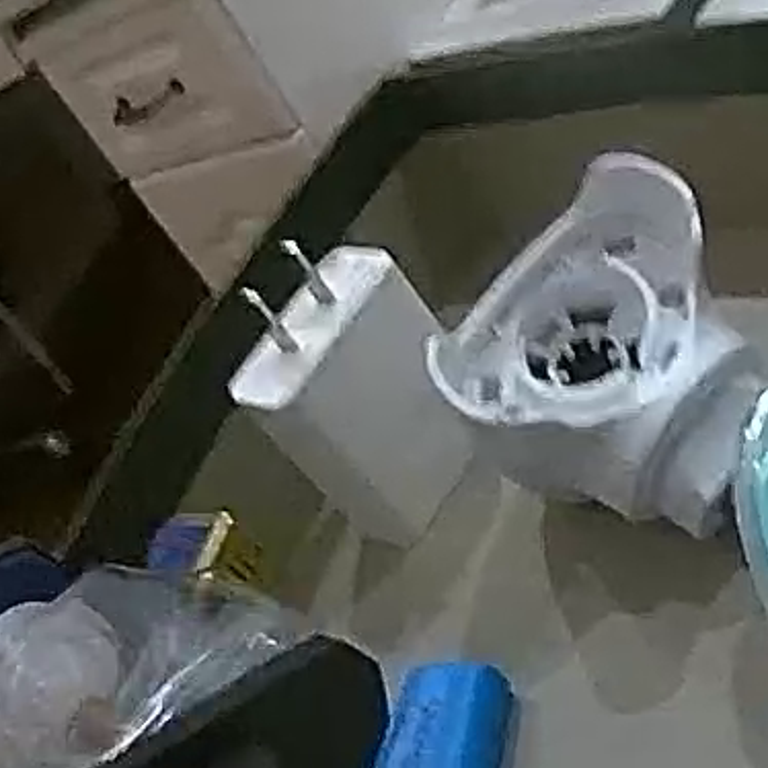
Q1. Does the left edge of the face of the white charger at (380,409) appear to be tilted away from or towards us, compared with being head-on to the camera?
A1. towards

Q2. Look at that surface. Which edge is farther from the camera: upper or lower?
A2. lower

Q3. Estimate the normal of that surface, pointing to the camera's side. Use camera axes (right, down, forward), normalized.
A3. (0.61, 0.12, -0.78)

